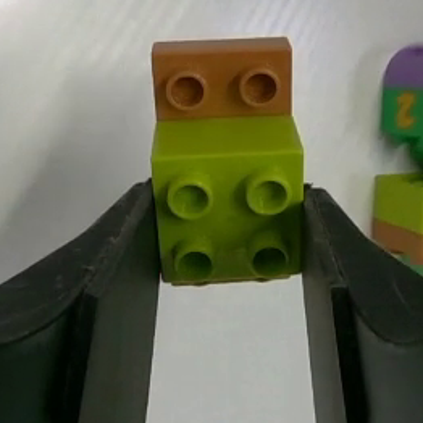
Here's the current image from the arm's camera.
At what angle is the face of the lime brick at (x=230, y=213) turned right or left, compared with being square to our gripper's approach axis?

right by 6°

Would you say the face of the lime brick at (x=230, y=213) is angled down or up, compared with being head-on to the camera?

down

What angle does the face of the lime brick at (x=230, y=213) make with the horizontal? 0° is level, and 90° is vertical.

26°

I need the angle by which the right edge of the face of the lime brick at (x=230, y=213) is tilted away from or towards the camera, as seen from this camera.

away by 3°

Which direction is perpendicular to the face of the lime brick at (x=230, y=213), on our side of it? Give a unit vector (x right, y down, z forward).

[0.02, 0.43, -0.90]

